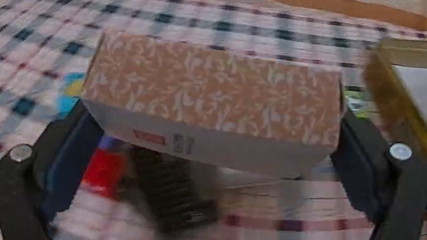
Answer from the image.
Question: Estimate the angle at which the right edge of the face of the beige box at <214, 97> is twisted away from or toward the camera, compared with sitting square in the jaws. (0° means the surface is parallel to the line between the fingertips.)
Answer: away by 1 degree

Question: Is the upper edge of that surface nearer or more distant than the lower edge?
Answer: more distant

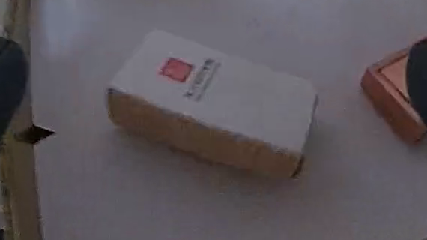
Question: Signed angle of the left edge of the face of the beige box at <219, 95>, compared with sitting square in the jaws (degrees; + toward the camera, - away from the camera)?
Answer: 4

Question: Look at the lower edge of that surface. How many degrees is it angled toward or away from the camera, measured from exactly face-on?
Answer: toward by 36 degrees

